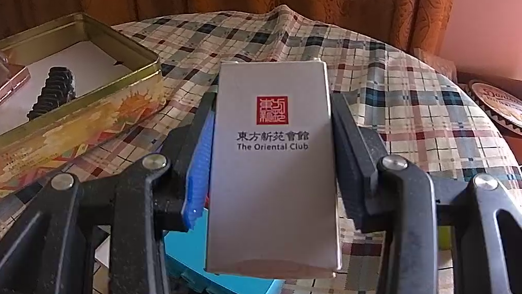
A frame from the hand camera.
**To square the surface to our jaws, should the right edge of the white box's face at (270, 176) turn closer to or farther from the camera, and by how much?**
turn it farther from the camera by 4 degrees

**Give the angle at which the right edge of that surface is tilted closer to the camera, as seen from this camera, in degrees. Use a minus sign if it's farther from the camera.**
4

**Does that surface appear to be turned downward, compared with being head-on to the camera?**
no

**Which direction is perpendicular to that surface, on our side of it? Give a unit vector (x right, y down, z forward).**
(-0.10, -0.31, -0.95)

